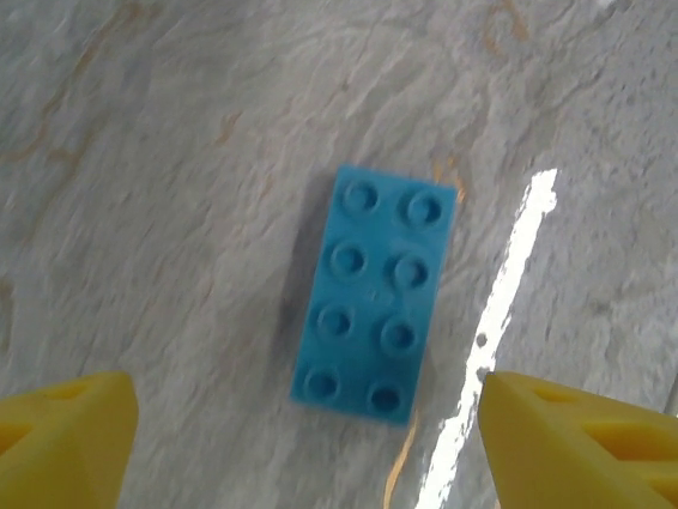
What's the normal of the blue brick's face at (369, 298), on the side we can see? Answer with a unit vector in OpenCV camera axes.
x=0.01, y=0.03, z=-1.00
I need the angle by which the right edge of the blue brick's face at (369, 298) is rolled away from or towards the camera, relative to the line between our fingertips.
Towards the camera by 3 degrees
